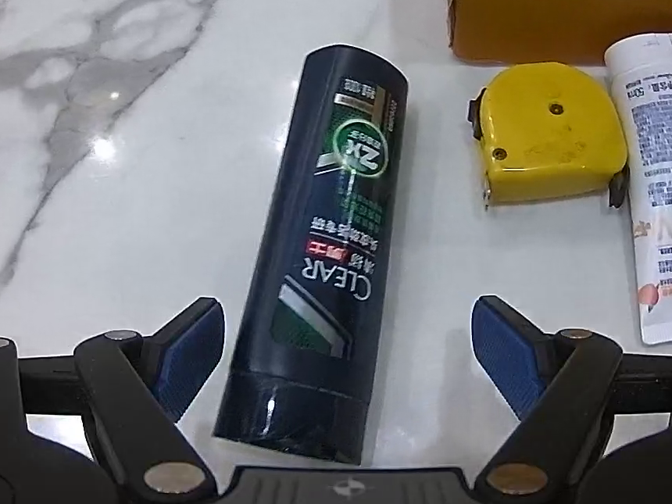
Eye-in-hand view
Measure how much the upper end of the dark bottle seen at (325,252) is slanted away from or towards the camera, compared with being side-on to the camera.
Away by 23 degrees
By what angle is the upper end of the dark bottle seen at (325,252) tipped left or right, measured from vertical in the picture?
Right by 9 degrees
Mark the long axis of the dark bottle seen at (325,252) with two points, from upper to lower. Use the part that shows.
(356,47) and (295,456)
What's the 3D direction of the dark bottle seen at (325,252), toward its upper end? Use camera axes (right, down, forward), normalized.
x=0.13, y=-0.93, z=0.35
